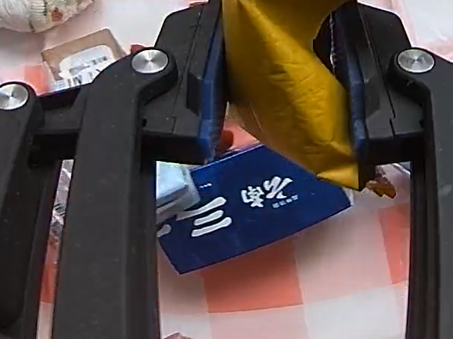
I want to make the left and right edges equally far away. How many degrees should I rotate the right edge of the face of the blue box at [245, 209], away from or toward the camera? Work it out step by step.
Normal (right, down, forward): x=0.00, y=-0.02, z=-1.00
Result: turn it 2° toward the camera

